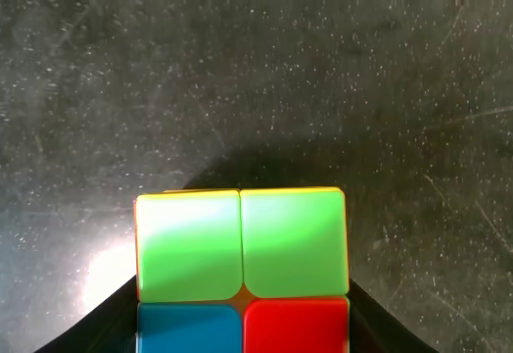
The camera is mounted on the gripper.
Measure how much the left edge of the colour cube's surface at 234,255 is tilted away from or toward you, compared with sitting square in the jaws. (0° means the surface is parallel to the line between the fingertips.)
1° toward

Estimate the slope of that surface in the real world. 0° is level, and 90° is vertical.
3°

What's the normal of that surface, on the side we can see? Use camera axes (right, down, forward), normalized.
x=0.05, y=-0.08, z=-1.00

